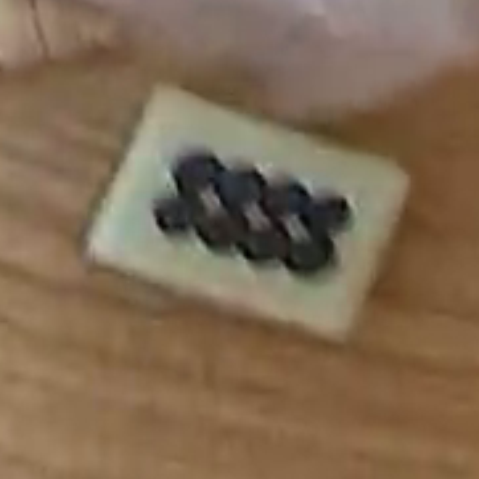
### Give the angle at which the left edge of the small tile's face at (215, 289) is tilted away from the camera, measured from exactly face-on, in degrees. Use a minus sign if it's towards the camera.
-8

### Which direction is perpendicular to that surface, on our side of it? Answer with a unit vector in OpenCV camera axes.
(0.16, -0.02, -0.99)

